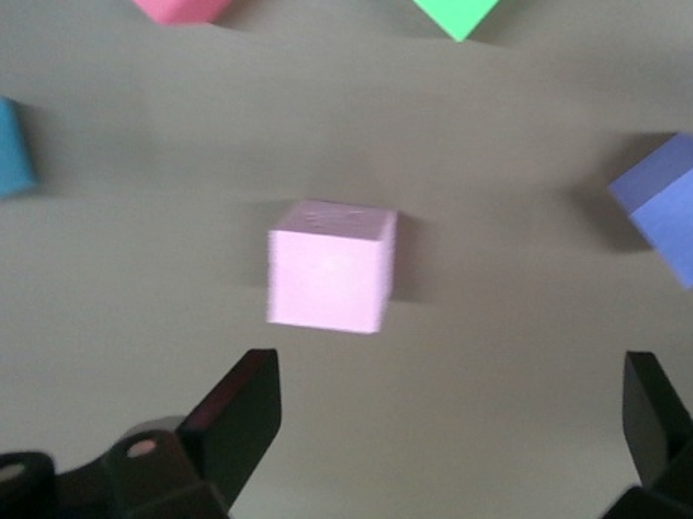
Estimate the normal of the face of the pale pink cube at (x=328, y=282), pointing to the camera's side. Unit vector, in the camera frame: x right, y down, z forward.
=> [-0.19, 0.39, -0.90]
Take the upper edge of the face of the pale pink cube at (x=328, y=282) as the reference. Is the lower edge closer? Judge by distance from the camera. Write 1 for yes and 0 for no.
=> 0
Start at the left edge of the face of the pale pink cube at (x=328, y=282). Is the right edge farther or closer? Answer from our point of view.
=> closer
